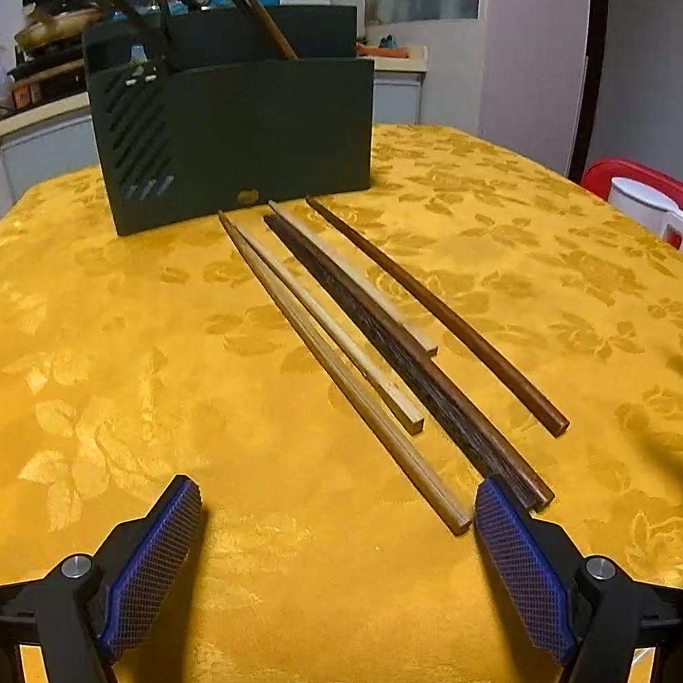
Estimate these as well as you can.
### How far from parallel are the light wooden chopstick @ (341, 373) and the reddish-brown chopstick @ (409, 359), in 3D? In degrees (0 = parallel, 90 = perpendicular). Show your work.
Ends: upper (217, 215); lower (464, 532)
Axis, lower to upper (right, down, forward): (-0.47, -0.55, 0.69)
Other ends: upper (269, 214); lower (541, 510)
Other axis, lower to upper: (-0.44, -0.56, 0.70)
Result: 2°

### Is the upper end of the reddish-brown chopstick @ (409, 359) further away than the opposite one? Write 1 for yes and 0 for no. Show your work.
Ends: upper (269, 214); lower (541, 510)
Axis, lower to upper (right, down, forward): (-0.44, -0.56, 0.70)
Result: 1

